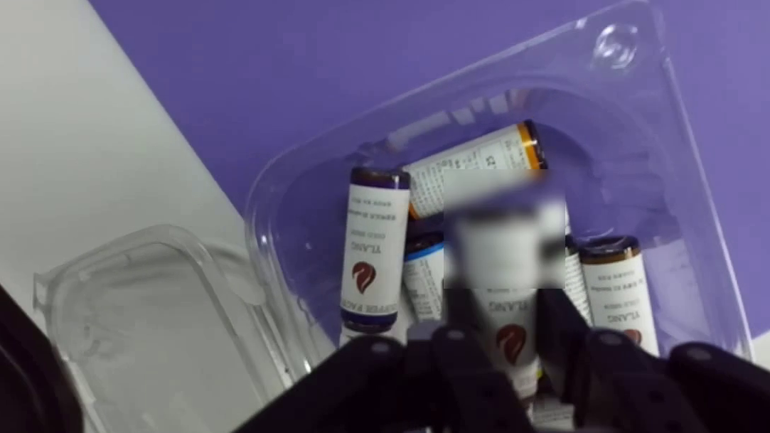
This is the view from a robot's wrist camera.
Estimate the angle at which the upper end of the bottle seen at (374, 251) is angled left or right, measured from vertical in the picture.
5° right
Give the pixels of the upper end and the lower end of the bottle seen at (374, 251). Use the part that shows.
(381, 168) and (368, 333)
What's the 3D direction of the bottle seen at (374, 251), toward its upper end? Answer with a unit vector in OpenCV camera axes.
(0.08, -1.00, -0.04)
